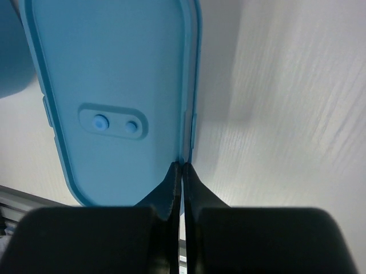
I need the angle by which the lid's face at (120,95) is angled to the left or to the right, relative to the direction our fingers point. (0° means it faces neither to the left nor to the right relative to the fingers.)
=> 14° left
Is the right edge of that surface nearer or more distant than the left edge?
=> Nearer
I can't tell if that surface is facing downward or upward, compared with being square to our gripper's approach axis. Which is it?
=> Up
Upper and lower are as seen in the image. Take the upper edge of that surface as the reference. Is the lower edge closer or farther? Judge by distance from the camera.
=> Farther
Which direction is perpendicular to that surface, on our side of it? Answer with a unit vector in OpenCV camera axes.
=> (-0.23, 0.44, -0.87)
